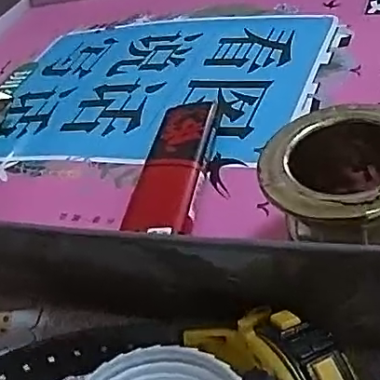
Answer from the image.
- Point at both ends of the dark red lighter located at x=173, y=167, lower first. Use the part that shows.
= x=149, y=240 and x=199, y=94
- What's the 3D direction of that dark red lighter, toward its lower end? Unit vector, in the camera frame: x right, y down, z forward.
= x=-0.20, y=0.69, z=-0.69
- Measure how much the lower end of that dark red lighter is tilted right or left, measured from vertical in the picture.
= Left by 19°.
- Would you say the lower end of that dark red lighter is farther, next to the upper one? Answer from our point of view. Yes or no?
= No.
